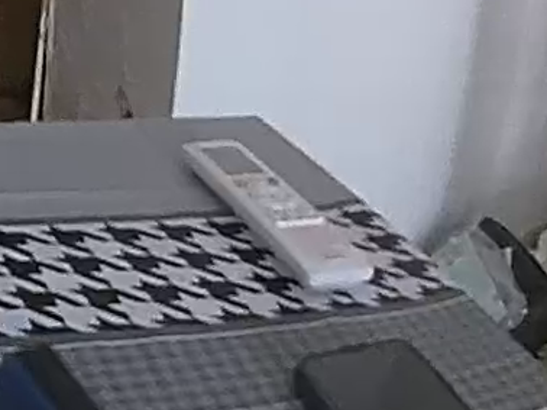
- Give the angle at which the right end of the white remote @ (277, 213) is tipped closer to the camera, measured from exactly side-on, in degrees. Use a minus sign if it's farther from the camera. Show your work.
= Ends: right (361, 291); left (190, 138)
Axis, left to right (right, down, forward): x=0.53, y=0.43, z=-0.73
Result: 47
